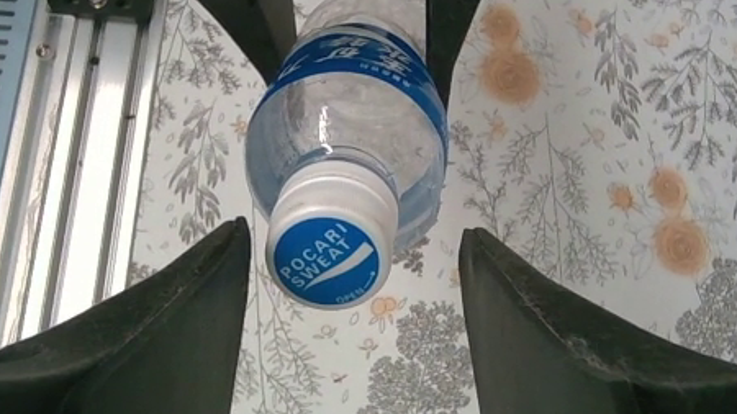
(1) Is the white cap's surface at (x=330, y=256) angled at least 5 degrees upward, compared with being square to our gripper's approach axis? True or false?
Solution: True.
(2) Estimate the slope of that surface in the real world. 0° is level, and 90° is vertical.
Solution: 39 degrees.
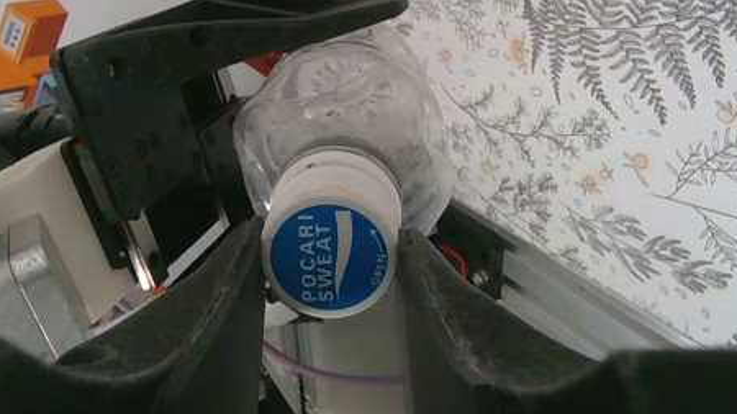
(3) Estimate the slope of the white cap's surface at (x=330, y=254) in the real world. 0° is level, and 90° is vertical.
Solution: 62 degrees.
